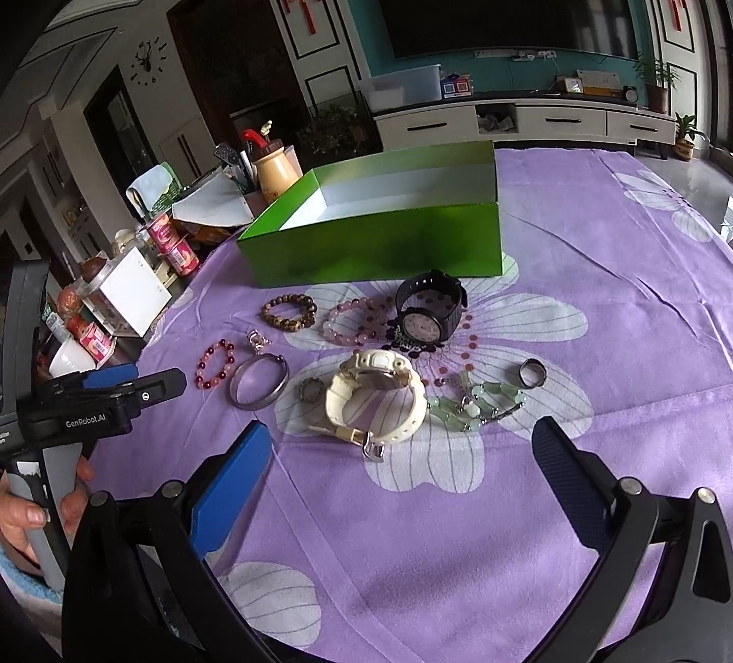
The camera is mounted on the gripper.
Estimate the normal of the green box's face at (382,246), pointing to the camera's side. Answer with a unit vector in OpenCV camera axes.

x=-0.28, y=0.76, z=-0.58

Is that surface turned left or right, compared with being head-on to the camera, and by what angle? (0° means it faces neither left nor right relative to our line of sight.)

18 deg left

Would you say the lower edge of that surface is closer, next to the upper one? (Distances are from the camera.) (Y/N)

N

